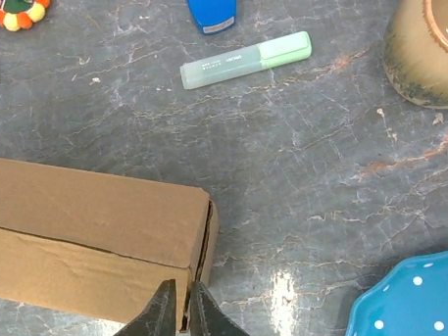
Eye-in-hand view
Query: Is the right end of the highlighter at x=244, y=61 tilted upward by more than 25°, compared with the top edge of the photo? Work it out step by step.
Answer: Ends: right x=311, y=44; left x=181, y=78
Result: No
